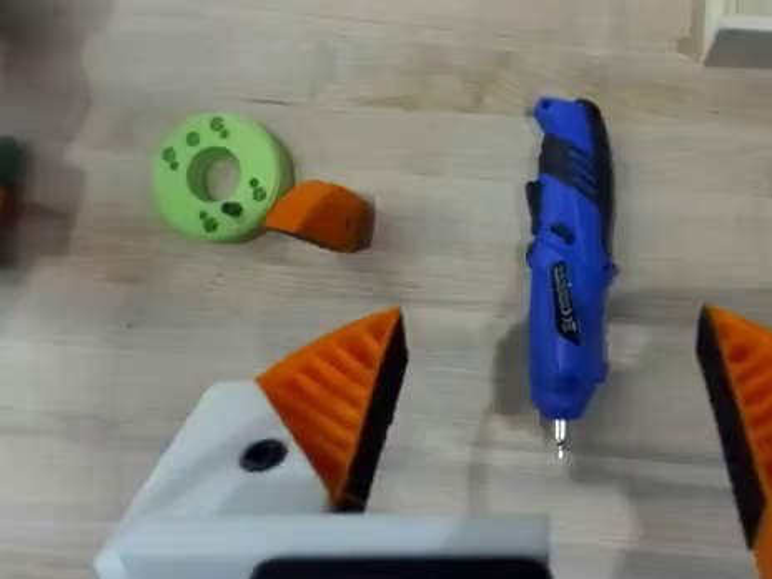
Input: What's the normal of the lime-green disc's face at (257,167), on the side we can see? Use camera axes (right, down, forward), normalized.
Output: x=-0.29, y=-0.08, z=-0.95
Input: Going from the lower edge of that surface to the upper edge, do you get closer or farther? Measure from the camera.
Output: farther
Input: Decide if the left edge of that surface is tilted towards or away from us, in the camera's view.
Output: away
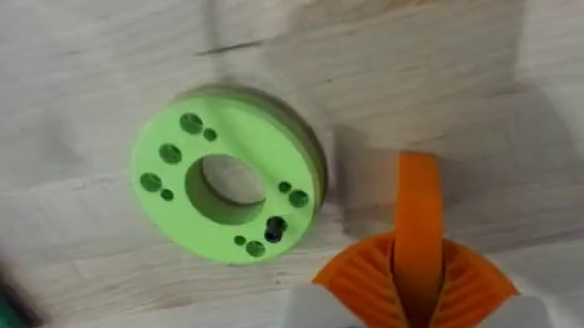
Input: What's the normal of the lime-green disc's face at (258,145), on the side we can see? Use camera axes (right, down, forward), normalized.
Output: x=-0.19, y=0.39, z=-0.90
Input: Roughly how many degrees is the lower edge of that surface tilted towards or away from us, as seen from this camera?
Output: away by 22°
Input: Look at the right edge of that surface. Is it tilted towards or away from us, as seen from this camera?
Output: towards
